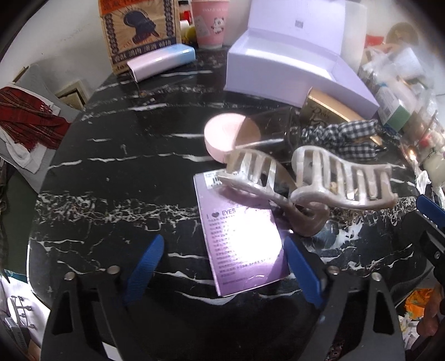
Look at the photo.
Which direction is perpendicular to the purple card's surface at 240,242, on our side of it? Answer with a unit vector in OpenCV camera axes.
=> (0.05, -0.39, -0.92)
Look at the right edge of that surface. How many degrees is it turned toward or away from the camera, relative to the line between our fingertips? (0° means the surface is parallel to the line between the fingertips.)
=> away by 2°
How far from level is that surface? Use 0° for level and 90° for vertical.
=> 5°
